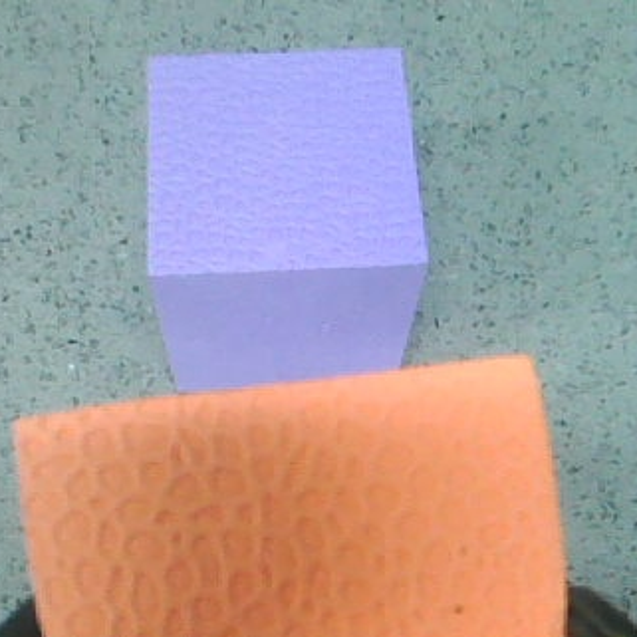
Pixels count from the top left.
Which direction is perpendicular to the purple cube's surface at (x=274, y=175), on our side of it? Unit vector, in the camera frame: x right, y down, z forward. [0.02, -0.50, -0.87]
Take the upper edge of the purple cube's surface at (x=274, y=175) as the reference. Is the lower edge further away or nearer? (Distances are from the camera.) nearer
